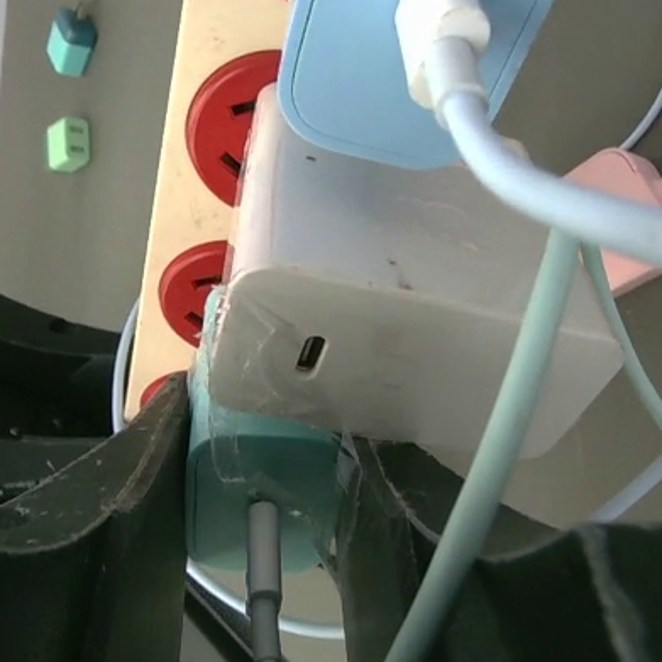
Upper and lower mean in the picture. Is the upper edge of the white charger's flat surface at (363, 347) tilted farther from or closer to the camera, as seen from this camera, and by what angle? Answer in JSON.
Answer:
{"direction": "closer", "degrees": 40}
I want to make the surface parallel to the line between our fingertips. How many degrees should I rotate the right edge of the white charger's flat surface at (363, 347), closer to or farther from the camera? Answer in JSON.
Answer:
{"turn": "farther", "degrees": 2}
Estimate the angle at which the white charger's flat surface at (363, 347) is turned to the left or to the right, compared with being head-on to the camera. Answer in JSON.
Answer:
{"direction": "right", "degrees": 5}
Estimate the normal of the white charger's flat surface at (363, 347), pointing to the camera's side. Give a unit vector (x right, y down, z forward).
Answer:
[0.04, 0.62, -0.78]
